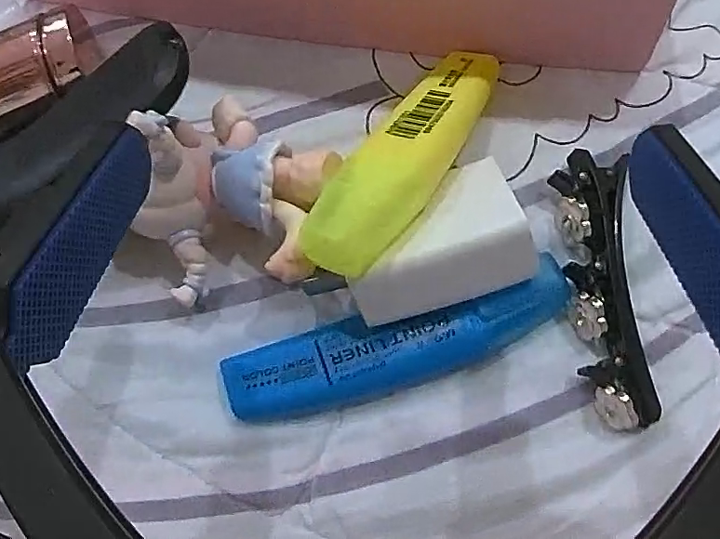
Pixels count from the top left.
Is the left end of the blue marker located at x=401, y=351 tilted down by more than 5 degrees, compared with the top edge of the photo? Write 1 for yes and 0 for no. 1
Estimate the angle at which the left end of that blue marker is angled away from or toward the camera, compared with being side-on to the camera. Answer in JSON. {"direction": "away", "degrees": 1}
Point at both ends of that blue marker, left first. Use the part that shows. x=226, y=392 and x=570, y=287
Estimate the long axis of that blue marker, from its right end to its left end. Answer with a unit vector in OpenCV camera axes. [-0.95, 0.30, 0.04]
